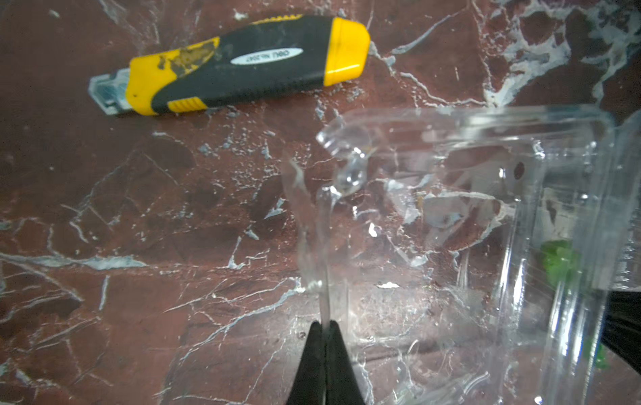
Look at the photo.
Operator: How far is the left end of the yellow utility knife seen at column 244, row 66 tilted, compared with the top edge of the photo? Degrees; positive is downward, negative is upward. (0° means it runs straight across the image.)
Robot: 13
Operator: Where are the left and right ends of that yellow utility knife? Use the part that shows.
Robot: column 94, row 101 and column 369, row 37
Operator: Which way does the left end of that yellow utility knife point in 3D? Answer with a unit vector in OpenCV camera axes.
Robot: (-0.97, 0.22, 0.00)
